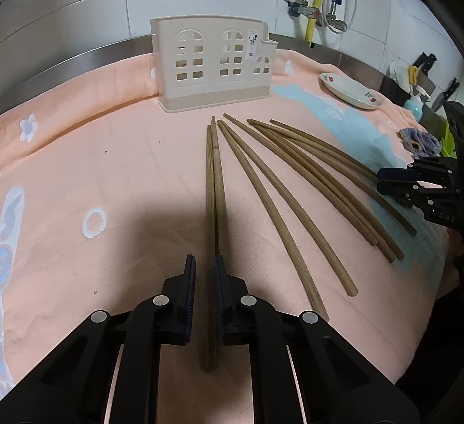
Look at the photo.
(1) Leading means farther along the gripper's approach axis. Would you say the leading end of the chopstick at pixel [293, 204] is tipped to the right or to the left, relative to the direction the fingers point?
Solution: left
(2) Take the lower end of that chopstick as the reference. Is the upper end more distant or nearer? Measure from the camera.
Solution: more distant
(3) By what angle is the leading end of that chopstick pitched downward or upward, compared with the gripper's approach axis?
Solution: up by 39 degrees
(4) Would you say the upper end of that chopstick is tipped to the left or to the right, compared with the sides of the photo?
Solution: left
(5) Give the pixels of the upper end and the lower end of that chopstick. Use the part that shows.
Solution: [219, 120] and [354, 296]
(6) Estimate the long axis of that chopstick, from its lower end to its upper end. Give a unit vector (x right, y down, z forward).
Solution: x=-0.46, y=-0.75, z=0.47
